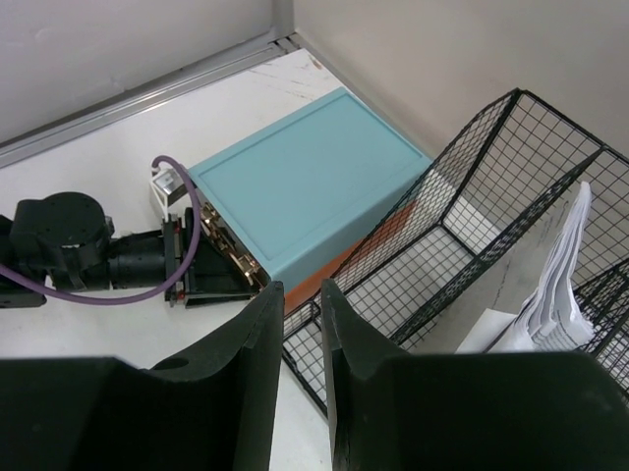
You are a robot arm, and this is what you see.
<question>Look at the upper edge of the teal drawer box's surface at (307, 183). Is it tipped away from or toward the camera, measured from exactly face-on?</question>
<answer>Away from the camera</answer>
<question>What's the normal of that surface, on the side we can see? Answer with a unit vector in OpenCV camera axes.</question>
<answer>[0.03, -0.50, -0.87]</answer>
